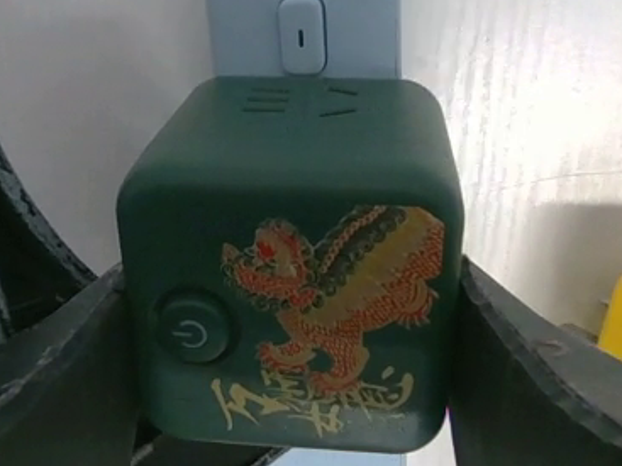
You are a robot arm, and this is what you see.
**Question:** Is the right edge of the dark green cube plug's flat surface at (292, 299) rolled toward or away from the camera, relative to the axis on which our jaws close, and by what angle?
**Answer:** toward the camera by 4 degrees

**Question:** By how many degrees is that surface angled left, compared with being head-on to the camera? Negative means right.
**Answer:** 6

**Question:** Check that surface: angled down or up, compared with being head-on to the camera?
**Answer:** down

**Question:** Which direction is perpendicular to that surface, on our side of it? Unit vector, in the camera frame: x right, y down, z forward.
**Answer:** x=-0.06, y=0.40, z=-0.92

